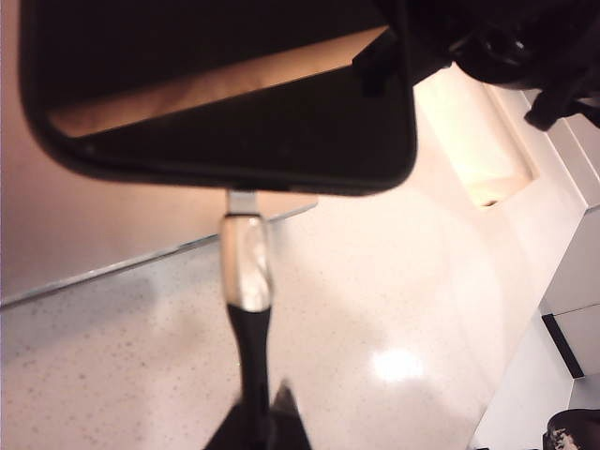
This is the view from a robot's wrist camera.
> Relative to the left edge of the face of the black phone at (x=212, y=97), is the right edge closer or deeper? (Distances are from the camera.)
Deeper.
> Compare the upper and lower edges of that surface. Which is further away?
The upper edge.
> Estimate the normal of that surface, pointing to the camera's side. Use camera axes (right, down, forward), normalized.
x=0.42, y=-0.15, z=-0.89
